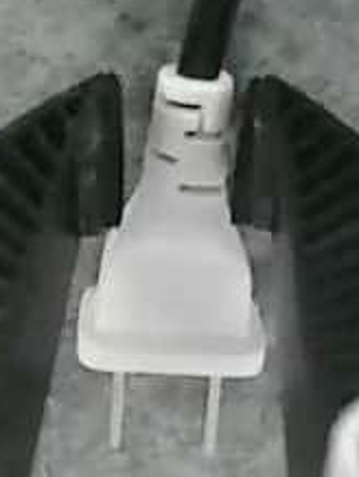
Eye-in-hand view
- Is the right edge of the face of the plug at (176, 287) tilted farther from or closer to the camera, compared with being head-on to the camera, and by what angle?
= 0 degrees.
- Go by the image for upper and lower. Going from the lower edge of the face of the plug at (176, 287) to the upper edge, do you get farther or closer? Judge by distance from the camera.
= Closer.
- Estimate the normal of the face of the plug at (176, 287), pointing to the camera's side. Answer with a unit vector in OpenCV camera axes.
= [0.00, 0.28, -0.96]
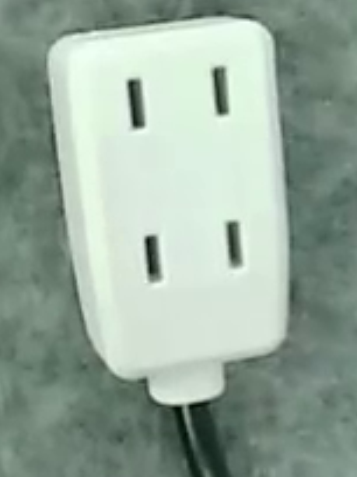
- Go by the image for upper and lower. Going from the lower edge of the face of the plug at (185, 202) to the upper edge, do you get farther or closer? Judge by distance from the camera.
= Closer.
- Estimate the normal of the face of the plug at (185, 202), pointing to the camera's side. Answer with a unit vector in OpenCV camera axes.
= [0.26, 0.19, -0.95]
